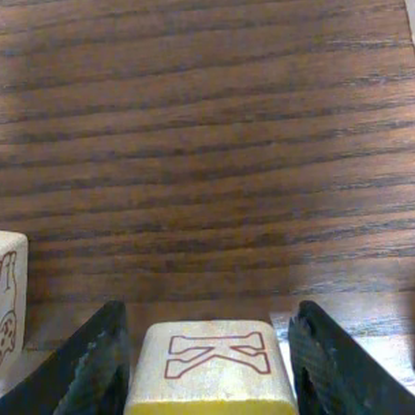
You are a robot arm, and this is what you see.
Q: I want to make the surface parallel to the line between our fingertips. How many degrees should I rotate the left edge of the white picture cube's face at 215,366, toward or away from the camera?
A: turn it 3° toward the camera
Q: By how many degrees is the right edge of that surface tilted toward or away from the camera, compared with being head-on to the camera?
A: 5° toward the camera
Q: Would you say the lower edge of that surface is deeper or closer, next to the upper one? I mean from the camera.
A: closer
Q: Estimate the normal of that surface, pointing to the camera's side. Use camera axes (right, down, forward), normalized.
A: x=-0.05, y=-0.98, z=-0.21
